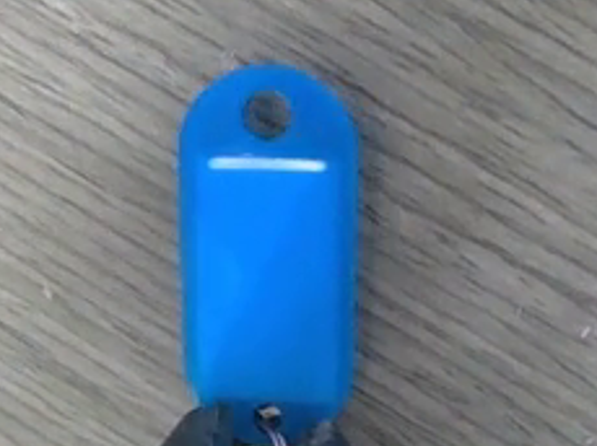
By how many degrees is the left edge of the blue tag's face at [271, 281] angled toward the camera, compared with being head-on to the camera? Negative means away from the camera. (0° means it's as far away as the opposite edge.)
-5
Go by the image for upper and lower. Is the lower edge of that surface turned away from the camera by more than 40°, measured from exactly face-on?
No.
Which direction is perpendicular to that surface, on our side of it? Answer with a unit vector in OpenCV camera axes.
(-0.06, 0.27, -0.96)
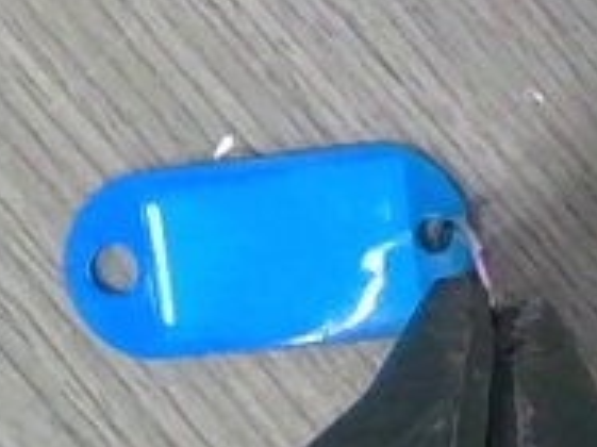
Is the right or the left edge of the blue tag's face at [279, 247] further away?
Left.
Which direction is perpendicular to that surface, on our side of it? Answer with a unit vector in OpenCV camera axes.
(-0.29, 0.10, -0.95)
